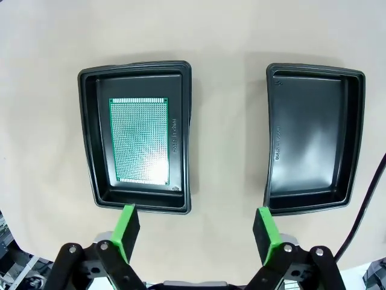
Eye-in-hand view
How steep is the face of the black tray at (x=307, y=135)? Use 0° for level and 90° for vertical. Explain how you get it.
Normal (right, down, forward): (-0.08, 0.28, -0.96)
Up: (-0.09, 0.29, -0.95)
Result: 1 deg
